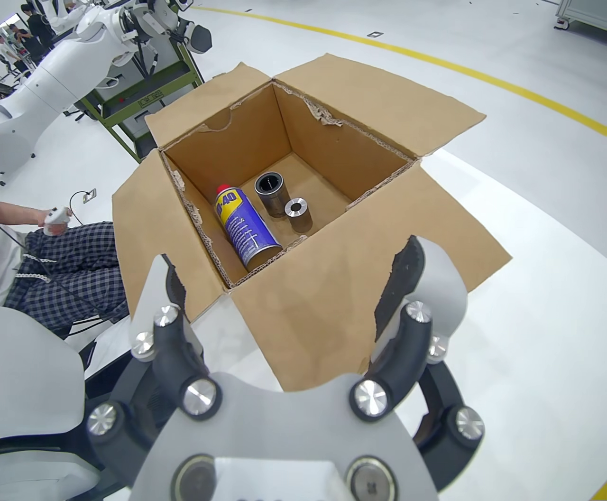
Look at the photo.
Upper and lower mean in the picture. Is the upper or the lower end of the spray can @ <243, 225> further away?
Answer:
The upper end
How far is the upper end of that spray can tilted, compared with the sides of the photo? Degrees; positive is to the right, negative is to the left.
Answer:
-30
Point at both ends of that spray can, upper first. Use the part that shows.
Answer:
<221, 185> and <264, 262>
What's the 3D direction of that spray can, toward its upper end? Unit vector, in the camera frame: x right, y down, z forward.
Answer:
x=-0.51, y=-0.72, z=0.46
